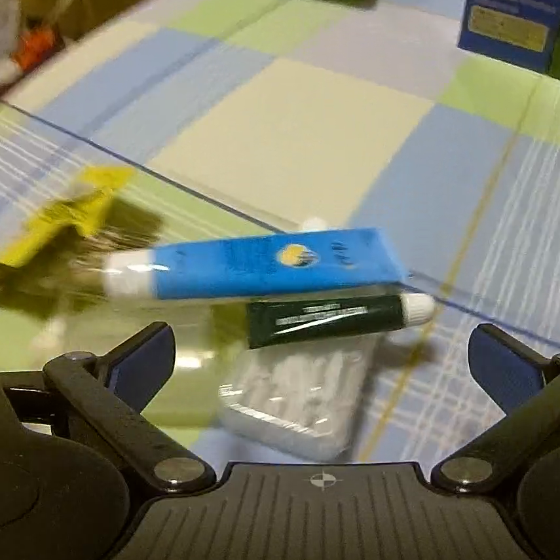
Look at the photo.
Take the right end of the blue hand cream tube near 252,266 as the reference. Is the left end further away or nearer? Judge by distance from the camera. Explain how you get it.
Ends: left 100,279; right 404,251
Axis, right to left (right, down, forward): x=-0.97, y=0.10, z=-0.20
Result: nearer
